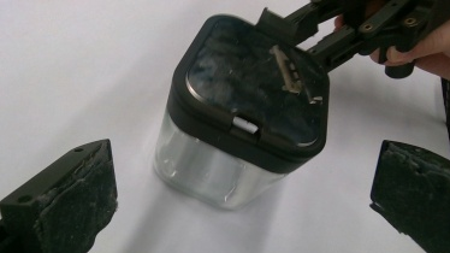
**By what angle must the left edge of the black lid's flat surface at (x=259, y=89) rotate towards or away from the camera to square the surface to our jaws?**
Turn it away from the camera by 16 deg

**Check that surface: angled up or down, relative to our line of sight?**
Up

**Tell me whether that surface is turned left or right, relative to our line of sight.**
Right

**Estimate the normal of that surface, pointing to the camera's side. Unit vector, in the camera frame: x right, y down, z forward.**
[0.31, -0.52, -0.79]

